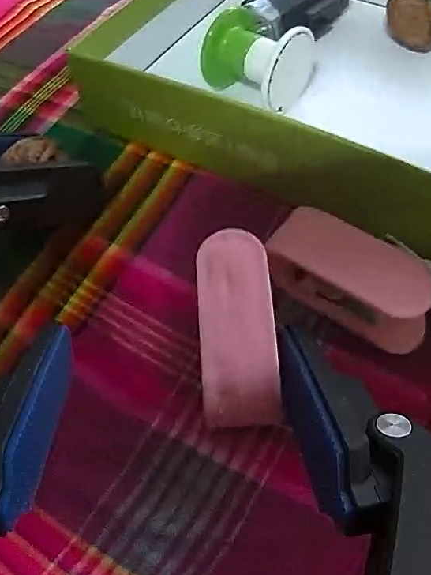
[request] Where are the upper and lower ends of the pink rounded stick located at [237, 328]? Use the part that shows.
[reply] [227, 229] and [246, 427]
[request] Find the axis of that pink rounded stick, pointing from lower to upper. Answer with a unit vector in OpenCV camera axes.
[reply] [-0.09, -0.94, 0.33]
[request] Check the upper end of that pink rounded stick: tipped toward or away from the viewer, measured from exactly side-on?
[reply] away from the viewer
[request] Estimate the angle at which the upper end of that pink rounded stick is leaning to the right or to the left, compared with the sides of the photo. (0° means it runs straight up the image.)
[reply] to the left by 6°
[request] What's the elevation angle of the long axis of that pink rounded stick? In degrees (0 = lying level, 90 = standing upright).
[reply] 9°
